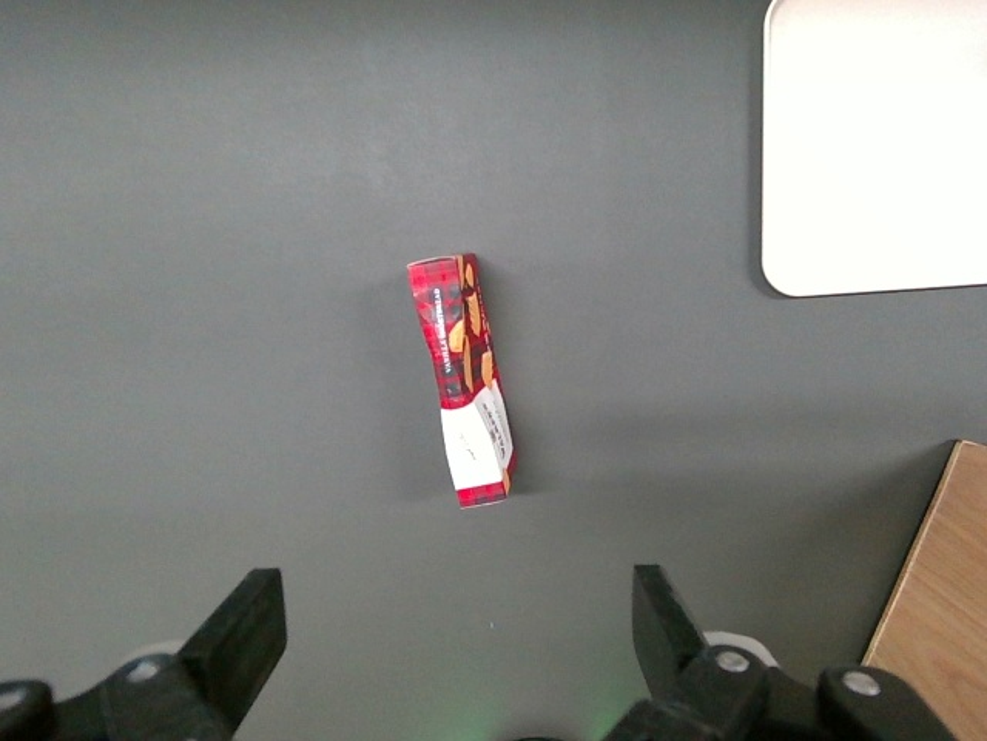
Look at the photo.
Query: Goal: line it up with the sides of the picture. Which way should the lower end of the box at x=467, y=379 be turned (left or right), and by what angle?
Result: turn it left by 10 degrees
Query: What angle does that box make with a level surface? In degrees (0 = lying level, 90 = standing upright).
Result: 0 degrees
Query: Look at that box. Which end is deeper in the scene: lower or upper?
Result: lower
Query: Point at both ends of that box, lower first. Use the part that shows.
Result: x=490, y=503 and x=444, y=256
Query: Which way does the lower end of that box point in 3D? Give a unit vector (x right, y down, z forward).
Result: x=0.17, y=0.97, z=0.19
